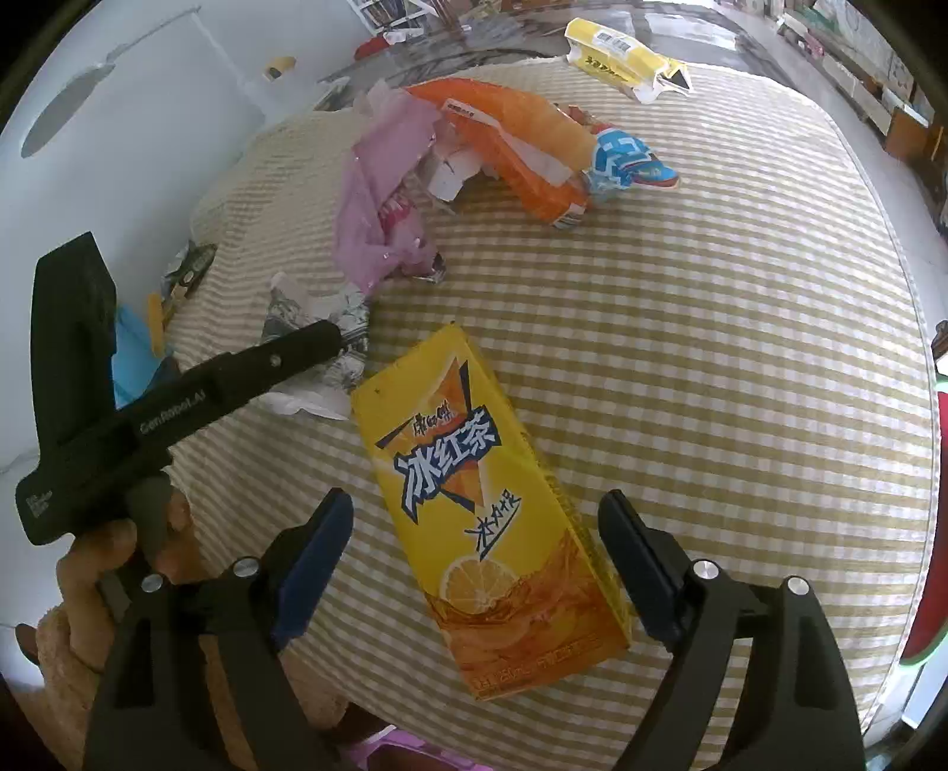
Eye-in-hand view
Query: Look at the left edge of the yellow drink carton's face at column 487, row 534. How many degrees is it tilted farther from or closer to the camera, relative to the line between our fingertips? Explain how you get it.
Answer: Normal (right, down, forward): x=-0.37, y=-0.35, z=-0.86
Line between the fingertips: x=1.00, y=0.00, z=0.00
Result: farther from the camera by 22°
